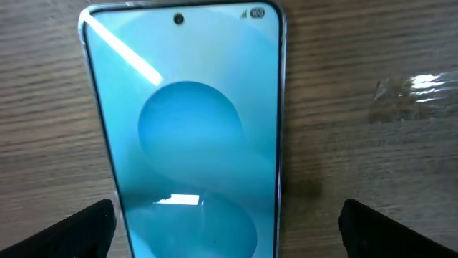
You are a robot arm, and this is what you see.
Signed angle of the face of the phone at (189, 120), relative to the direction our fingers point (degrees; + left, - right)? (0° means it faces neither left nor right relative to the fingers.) 1
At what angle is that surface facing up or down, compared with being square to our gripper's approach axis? 8 degrees up
